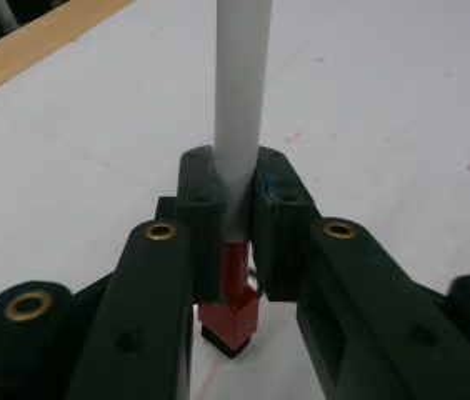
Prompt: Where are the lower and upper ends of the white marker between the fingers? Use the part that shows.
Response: (235, 242) and (242, 0)

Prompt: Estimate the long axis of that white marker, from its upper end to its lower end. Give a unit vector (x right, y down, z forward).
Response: (-0.02, 0.87, 0.49)

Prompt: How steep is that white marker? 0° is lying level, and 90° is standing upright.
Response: 67 degrees

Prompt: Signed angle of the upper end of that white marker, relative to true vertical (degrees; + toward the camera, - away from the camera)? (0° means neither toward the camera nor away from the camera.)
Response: -23

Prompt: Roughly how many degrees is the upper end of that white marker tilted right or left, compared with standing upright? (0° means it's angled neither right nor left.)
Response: Right by 2 degrees

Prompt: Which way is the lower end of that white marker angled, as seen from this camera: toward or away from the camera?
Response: Away from the camera

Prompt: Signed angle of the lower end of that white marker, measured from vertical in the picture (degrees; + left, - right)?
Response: 2

